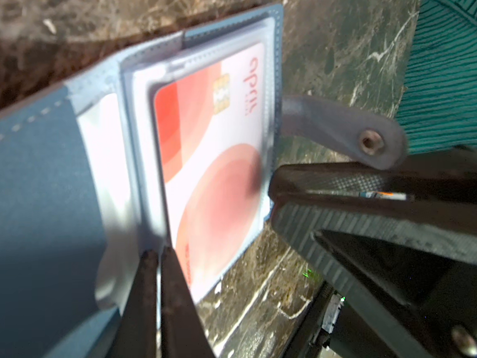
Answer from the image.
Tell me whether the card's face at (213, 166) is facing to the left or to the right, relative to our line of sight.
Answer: right
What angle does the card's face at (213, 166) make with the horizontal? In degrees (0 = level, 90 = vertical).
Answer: 1 degree
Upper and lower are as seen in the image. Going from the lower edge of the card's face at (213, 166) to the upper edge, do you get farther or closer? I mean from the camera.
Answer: closer
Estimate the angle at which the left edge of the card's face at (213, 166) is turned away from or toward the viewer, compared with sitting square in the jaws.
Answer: toward by 40 degrees
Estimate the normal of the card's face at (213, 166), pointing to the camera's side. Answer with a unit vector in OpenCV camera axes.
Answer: (0.82, 0.35, -0.46)
